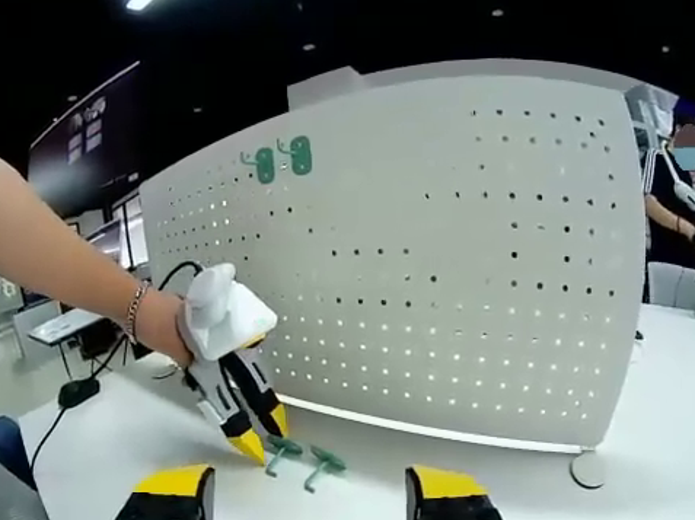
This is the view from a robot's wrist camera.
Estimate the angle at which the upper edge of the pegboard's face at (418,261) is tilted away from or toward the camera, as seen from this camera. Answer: 8 degrees toward
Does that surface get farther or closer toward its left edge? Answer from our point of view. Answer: farther
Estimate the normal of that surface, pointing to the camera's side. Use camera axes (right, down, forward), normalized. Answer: (-0.42, 0.14, -0.90)
